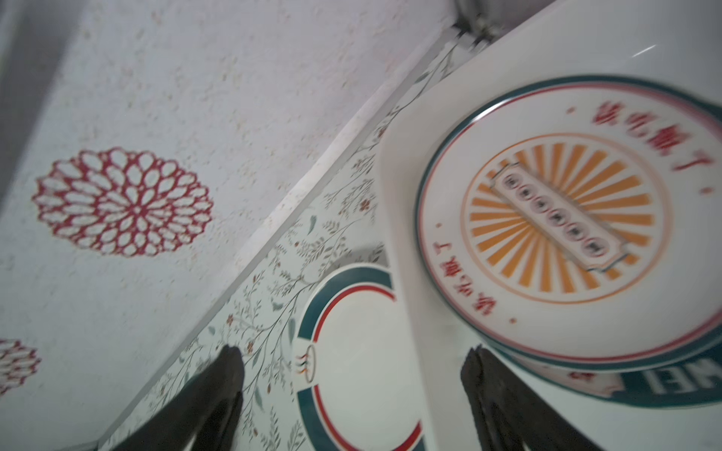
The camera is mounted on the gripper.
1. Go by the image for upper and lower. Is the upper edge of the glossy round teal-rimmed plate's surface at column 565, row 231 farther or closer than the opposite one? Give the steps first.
Normal (right, down, forward): x=-0.54, y=-0.24, z=-0.80
Result: Farther.
